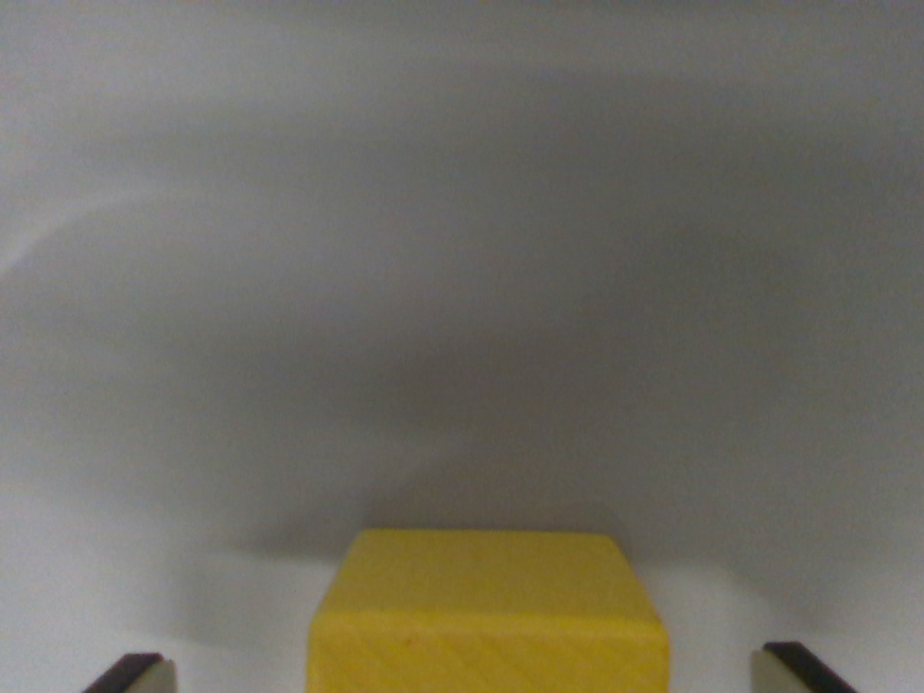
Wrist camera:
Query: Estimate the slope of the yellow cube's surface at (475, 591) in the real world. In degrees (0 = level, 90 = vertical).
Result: 89°.
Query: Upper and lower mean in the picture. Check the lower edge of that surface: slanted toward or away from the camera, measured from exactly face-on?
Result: Toward.
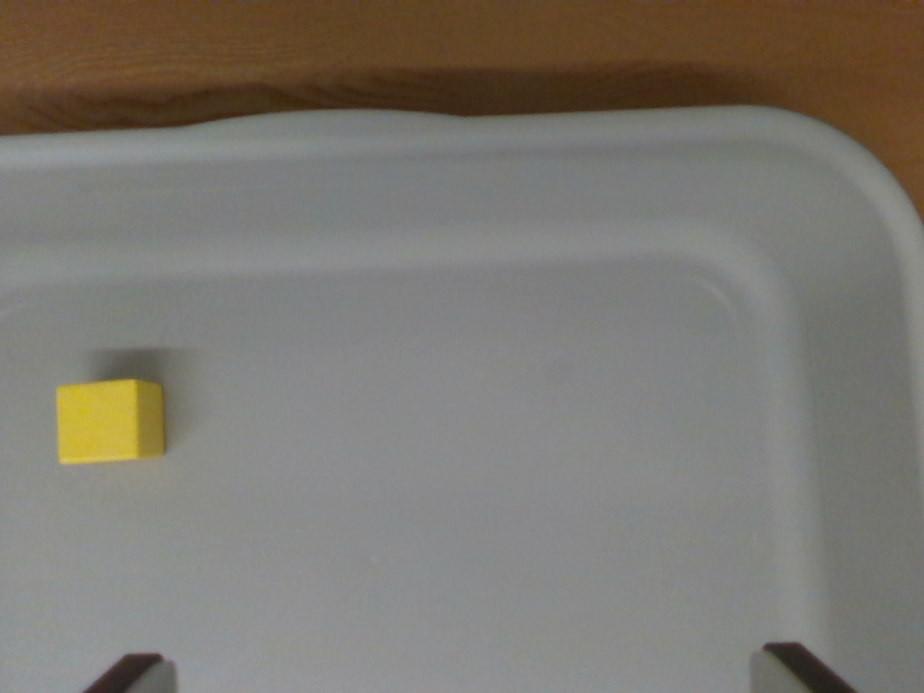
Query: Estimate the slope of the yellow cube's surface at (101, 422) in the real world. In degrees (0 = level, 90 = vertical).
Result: 3°.
